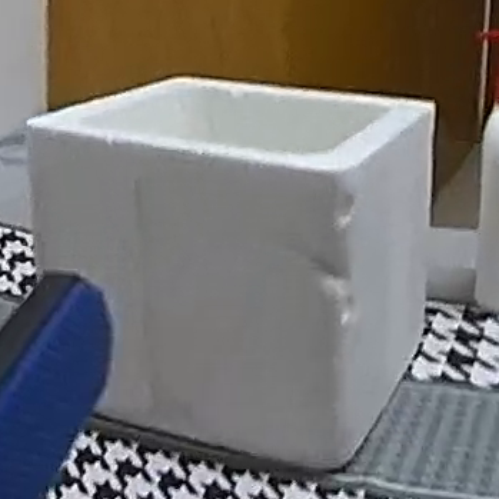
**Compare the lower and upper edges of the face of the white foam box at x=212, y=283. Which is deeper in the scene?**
The lower edge.

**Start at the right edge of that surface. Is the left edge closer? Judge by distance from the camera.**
No.

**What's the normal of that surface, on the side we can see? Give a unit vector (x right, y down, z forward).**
x=-0.40, y=0.32, z=-0.86

